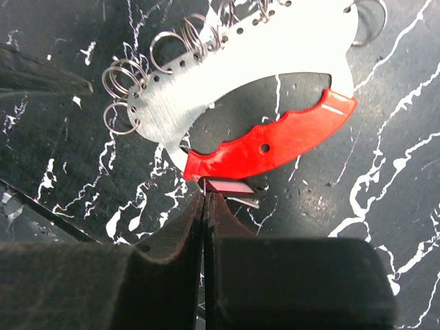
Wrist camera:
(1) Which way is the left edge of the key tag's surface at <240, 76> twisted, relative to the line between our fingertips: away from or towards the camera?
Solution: away
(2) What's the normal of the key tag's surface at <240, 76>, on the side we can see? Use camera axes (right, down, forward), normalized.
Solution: x=-0.15, y=0.30, z=-0.94
